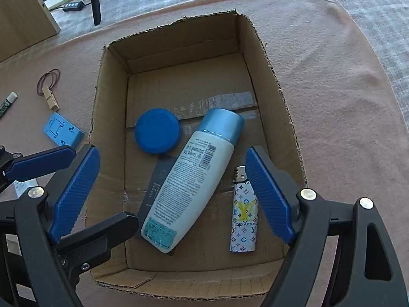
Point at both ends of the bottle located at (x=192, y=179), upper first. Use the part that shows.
(x=229, y=110) and (x=150, y=245)
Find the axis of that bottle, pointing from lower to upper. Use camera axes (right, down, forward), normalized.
x=0.46, y=-0.86, z=0.20
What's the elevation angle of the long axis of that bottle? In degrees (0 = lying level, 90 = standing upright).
2°.
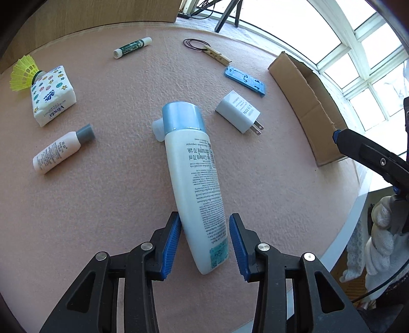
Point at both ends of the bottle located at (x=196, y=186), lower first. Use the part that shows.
(x=215, y=271) and (x=178, y=100)
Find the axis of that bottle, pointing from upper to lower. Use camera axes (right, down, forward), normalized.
x=0.21, y=0.97, z=-0.11
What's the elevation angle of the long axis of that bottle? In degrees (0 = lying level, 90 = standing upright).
9°.
